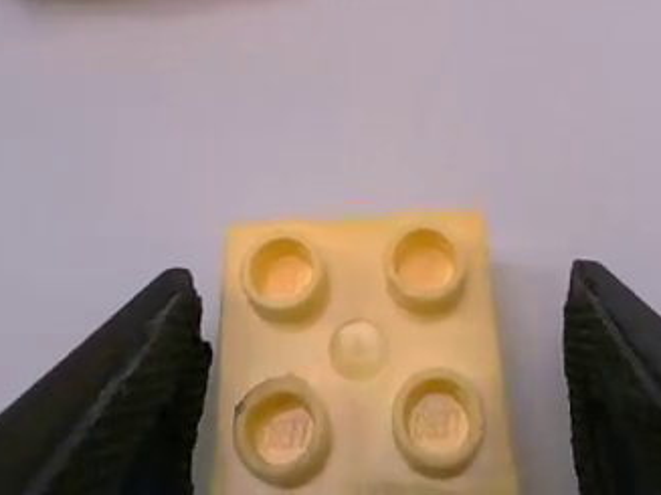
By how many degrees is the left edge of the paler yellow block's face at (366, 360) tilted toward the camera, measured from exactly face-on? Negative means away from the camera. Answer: -5
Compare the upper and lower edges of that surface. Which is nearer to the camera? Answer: Lower.
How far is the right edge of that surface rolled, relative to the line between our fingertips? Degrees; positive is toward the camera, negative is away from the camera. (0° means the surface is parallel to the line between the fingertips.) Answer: 4
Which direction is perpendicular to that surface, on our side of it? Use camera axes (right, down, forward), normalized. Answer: x=-0.13, y=-0.33, z=-0.94
